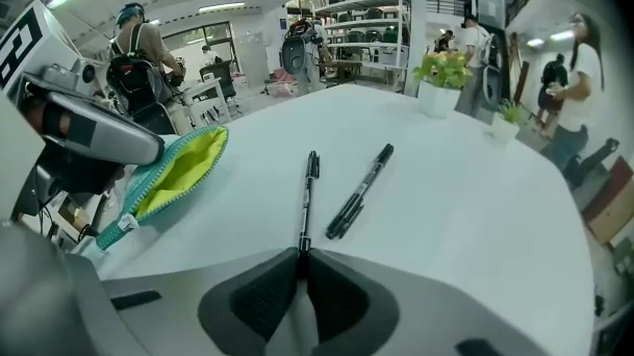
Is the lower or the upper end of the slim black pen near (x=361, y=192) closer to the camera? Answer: The lower end
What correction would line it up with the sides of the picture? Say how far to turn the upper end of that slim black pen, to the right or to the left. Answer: Turn it 32 degrees to the left
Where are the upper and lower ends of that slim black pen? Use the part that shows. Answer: (x=389, y=144) and (x=330, y=239)
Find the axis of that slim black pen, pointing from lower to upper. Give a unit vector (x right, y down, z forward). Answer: x=0.57, y=-0.60, z=0.56
